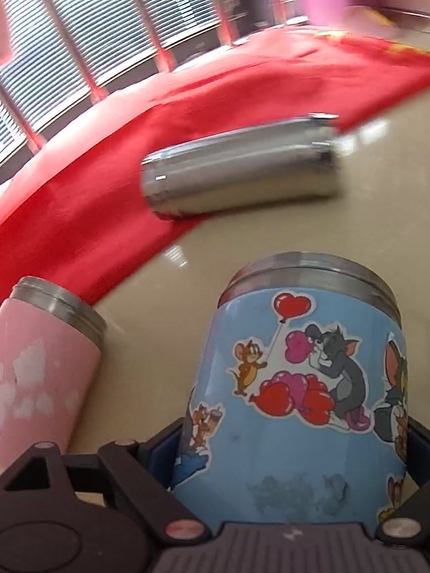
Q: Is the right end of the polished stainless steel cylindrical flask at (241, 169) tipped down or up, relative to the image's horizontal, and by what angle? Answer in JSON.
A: {"direction": "up", "degrees": 10}
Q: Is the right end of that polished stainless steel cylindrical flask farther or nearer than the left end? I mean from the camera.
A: nearer
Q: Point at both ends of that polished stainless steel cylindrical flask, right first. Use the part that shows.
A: (343, 156) and (141, 191)
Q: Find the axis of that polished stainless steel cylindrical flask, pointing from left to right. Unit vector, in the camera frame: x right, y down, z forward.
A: x=0.92, y=-0.09, z=-0.37
